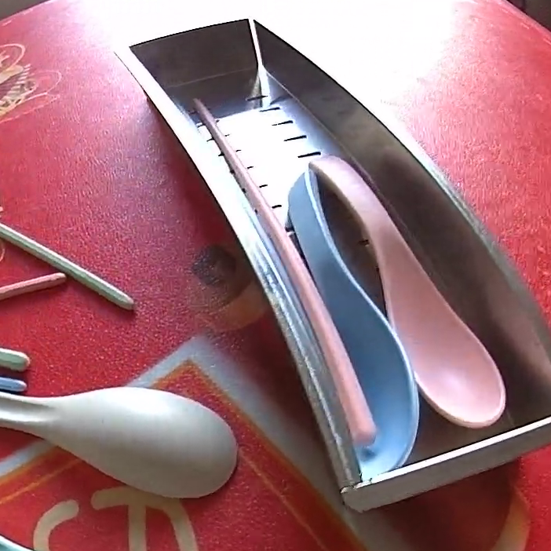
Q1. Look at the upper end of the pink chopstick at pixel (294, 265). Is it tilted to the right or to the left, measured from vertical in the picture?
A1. Left

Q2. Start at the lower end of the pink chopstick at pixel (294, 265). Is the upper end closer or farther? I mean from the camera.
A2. Farther

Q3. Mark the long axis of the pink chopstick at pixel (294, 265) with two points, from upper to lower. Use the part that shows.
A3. (192, 101) and (368, 444)

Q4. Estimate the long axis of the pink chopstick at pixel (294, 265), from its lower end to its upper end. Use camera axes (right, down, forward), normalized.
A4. [-0.31, -0.71, 0.63]

